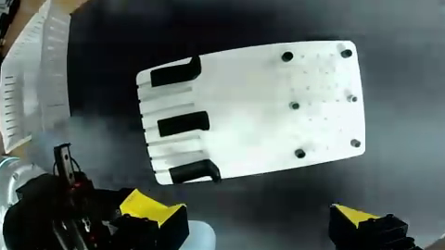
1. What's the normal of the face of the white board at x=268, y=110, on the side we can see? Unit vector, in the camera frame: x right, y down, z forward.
[-0.14, 0.12, -0.98]
